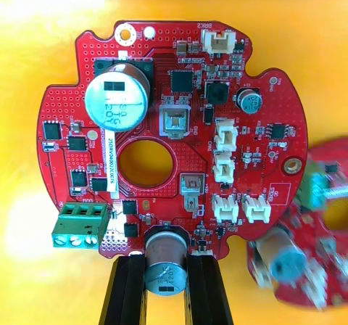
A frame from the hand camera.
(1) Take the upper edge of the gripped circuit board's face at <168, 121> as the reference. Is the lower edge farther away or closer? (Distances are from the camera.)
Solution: farther away
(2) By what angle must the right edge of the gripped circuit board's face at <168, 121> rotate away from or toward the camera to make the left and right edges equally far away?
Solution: turn it toward the camera by 1°
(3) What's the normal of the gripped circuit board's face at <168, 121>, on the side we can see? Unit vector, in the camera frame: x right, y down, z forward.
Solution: x=0.04, y=0.45, z=-0.89
